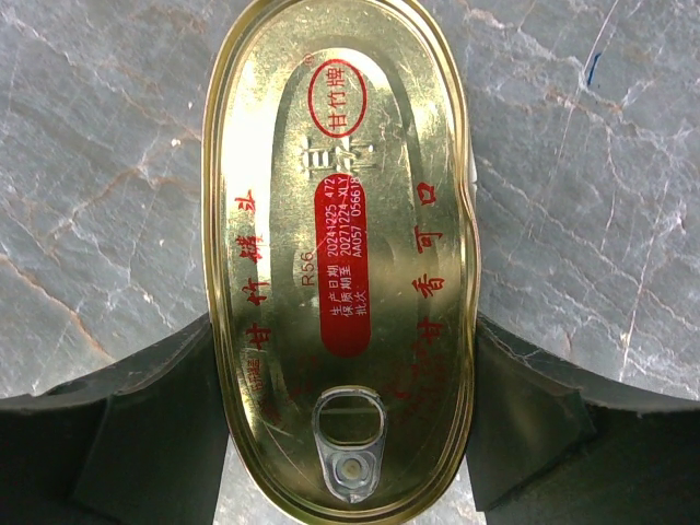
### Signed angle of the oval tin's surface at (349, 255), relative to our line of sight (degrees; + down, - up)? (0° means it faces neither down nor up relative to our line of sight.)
2

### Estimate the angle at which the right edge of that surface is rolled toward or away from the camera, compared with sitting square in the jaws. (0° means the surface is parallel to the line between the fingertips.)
Toward the camera by 3°.

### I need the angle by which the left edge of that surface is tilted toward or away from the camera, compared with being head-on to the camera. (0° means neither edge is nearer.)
Away from the camera by 2°.

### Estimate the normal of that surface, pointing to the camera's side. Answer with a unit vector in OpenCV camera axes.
(-0.04, 0.05, -1.00)

